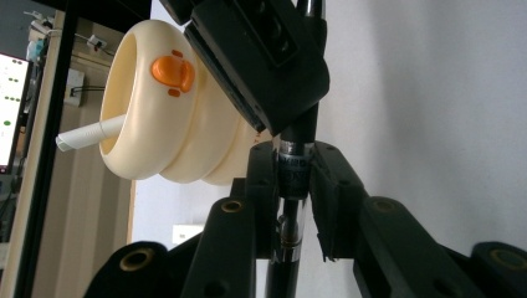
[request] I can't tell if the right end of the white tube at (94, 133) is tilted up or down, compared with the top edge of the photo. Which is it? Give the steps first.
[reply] Ends: right (128, 122); left (57, 145)
Result: Up
